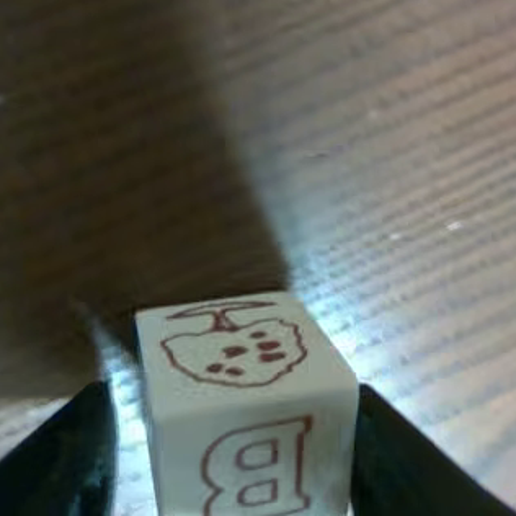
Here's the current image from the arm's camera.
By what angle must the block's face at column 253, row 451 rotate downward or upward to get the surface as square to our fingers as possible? turn it 9° down
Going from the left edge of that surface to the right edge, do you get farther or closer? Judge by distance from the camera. farther
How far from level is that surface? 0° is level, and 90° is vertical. 4°
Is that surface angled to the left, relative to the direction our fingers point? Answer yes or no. no
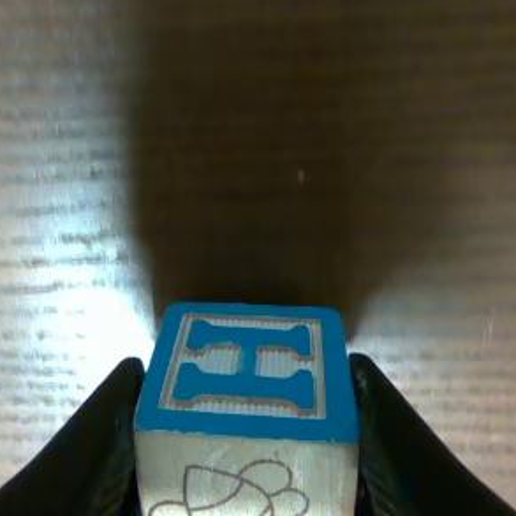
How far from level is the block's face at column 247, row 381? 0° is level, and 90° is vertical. 81°
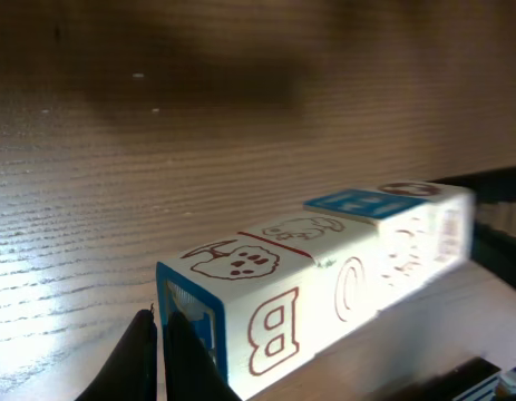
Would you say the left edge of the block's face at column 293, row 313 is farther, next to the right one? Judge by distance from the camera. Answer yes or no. no
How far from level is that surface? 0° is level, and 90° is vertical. 10°
